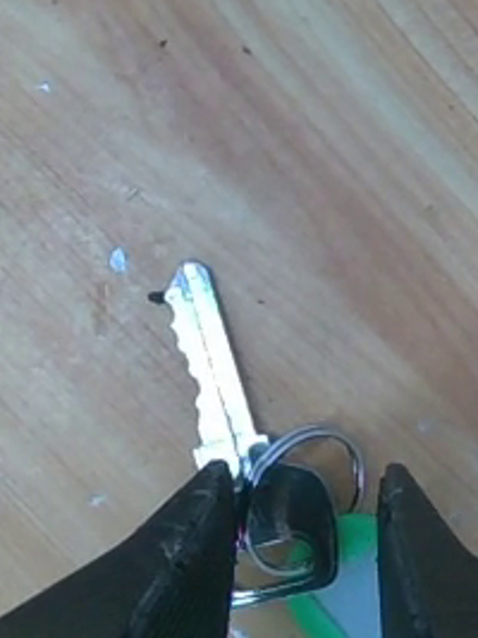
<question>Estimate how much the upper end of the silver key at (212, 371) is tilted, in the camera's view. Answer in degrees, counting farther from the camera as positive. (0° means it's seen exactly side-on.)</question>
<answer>1</answer>
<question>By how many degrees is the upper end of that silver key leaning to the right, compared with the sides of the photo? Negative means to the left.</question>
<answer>-15</answer>
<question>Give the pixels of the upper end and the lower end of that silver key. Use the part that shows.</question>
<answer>(183, 262) and (241, 480)</answer>
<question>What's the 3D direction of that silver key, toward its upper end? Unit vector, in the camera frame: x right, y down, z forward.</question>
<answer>(-0.25, -0.97, 0.05)</answer>
